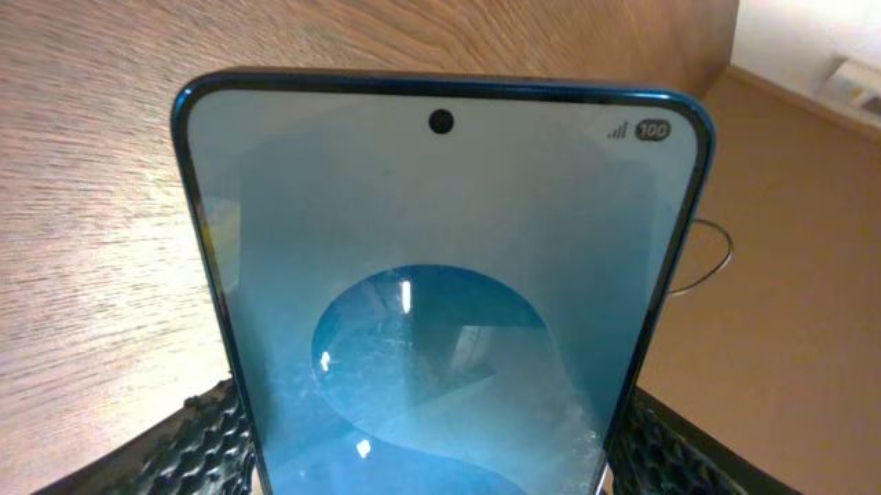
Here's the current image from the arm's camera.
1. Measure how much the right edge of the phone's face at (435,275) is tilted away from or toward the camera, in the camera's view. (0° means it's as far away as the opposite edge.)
Toward the camera by 2°.
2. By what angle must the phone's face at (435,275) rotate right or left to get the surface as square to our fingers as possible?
Turn it right by 1°.
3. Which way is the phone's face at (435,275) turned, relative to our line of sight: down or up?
Down.
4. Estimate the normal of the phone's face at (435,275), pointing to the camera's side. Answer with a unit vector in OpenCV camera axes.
x=-0.02, y=0.44, z=-0.90
